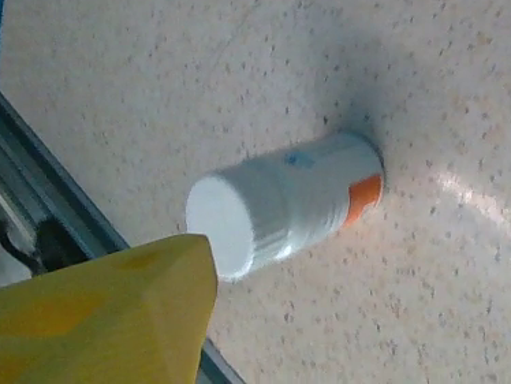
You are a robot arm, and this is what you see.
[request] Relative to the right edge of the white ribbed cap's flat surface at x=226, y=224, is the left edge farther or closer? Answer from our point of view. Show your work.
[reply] Normal (right, down, forward): x=-0.72, y=0.25, z=-0.65
Result: Farther.
